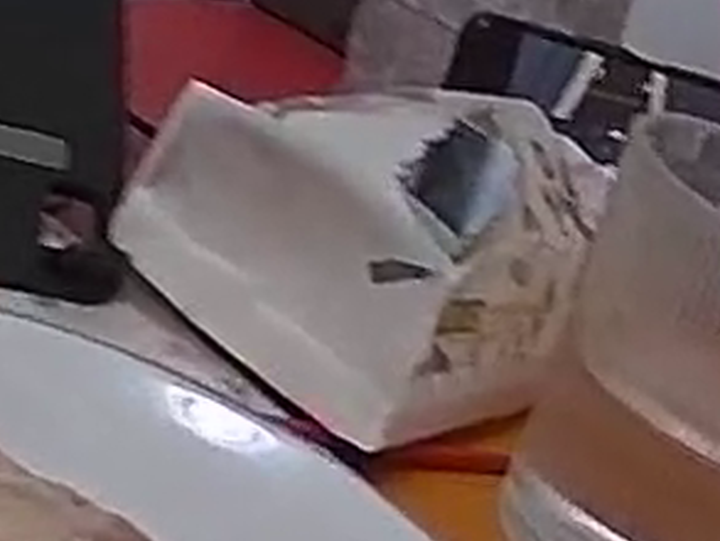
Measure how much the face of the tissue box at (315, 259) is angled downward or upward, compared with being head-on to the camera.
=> 4 degrees downward
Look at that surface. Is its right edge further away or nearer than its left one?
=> Nearer
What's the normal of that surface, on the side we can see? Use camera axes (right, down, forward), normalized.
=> x=-0.49, y=0.06, z=-0.87
